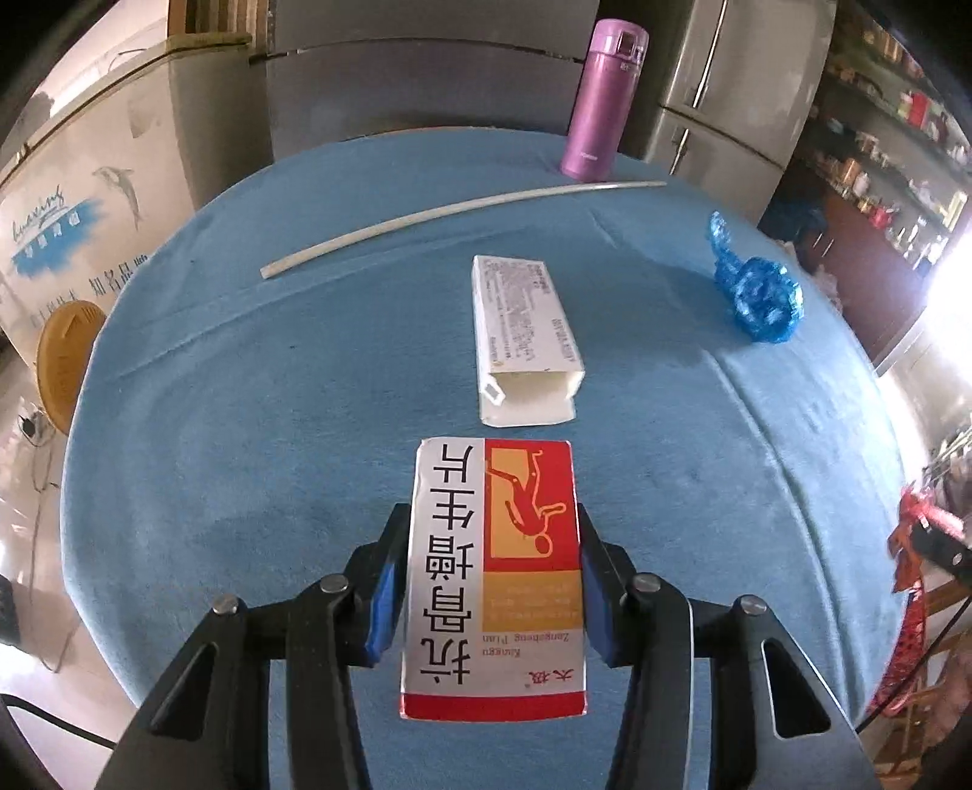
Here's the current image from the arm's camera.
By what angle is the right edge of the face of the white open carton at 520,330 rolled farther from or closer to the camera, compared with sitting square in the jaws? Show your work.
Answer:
Normal (right, down, forward): x=0.12, y=-0.62, z=-0.78
Line between the fingertips: x=1.00, y=0.01, z=0.02
Result: 6° farther from the camera
